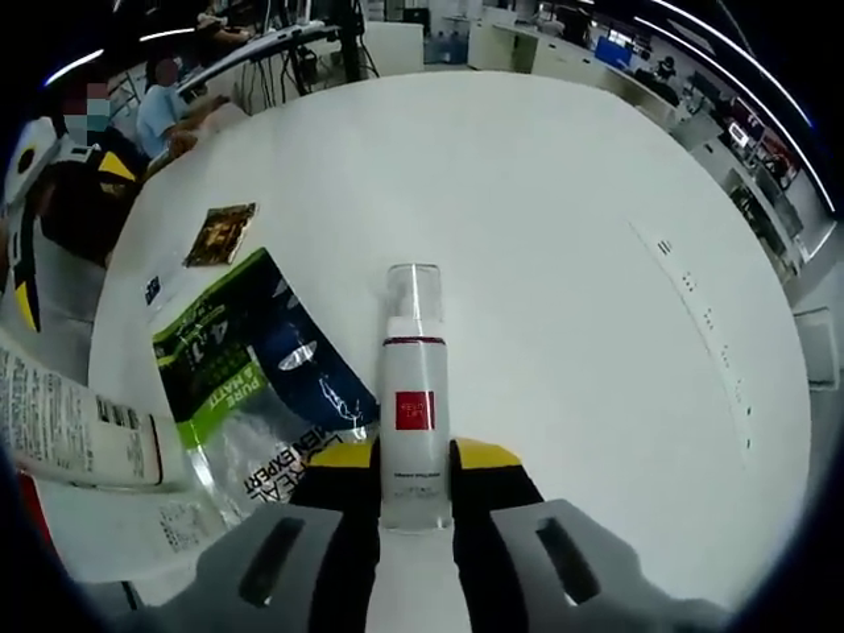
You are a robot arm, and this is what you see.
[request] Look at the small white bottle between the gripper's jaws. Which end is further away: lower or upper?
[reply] The upper end.
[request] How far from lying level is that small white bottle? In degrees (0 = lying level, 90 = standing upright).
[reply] 5°.
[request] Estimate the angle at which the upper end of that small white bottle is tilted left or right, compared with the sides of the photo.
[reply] Left by 1°.
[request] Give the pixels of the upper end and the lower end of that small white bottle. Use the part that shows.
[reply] <412, 264> and <417, 530>
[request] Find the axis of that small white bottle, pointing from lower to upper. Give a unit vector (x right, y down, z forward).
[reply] x=-0.03, y=-0.86, z=0.51
